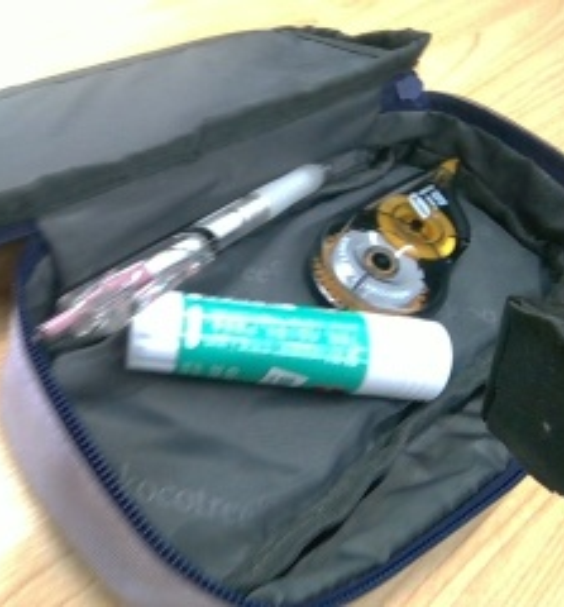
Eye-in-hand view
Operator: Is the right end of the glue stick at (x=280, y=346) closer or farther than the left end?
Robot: farther
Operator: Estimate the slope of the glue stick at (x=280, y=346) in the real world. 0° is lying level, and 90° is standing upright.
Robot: 0 degrees
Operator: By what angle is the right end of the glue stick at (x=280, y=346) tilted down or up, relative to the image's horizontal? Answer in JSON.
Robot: {"direction": "down", "degrees": 7}
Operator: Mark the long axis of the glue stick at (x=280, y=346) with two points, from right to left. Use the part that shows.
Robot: (x=451, y=367) and (x=128, y=328)
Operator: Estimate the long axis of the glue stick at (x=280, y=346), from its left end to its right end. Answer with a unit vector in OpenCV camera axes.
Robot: x=0.95, y=0.12, z=0.28
